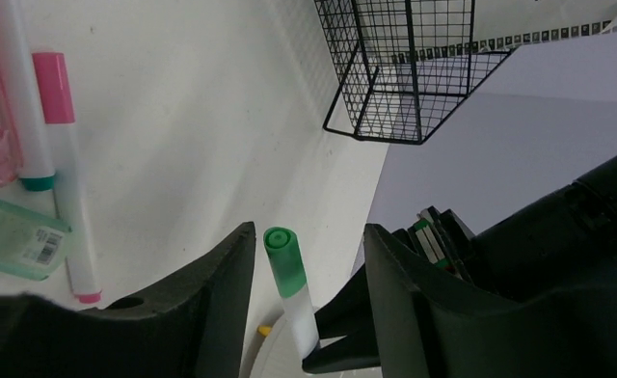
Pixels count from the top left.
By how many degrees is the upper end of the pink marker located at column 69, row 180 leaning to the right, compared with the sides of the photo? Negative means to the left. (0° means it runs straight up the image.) -10
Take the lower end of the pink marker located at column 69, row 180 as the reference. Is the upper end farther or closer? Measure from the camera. closer
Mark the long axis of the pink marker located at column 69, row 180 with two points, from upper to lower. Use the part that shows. column 47, row 52 and column 91, row 303
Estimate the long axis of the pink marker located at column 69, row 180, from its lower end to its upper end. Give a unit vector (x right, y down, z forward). x=-0.01, y=-0.95, z=-0.30
